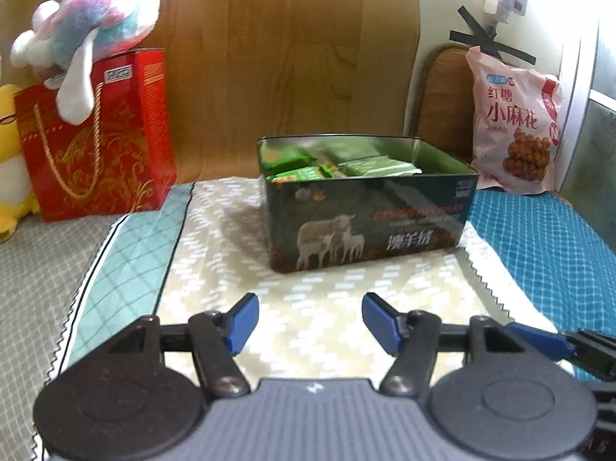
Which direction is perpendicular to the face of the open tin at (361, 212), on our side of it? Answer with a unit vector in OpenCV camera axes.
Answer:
[0.23, 0.53, -0.82]
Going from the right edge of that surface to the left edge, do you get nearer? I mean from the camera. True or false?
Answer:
true
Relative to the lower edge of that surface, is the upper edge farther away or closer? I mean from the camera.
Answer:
closer
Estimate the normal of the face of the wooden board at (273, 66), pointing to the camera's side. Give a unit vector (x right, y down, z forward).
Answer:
[0.14, 0.61, -0.78]
